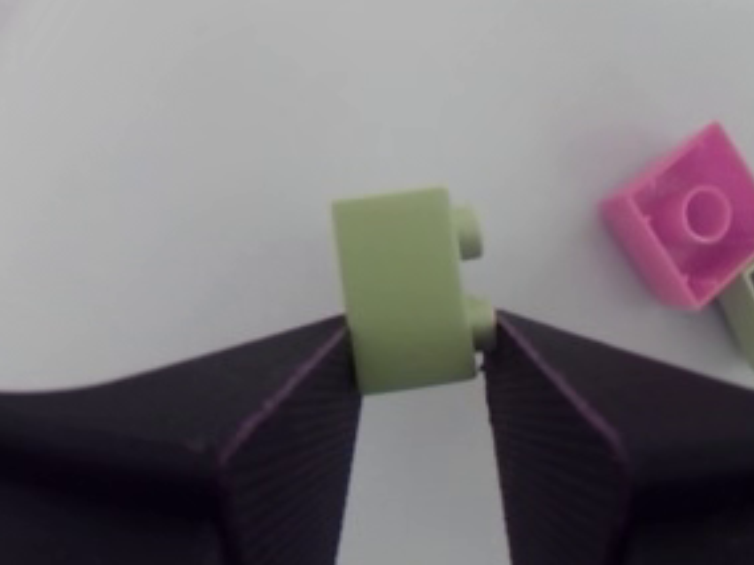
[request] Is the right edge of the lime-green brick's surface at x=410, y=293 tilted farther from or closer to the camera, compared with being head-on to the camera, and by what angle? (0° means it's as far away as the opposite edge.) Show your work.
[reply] Normal (right, down, forward): [-0.08, 0.11, -0.99]
Result: 1 degree closer to the camera.
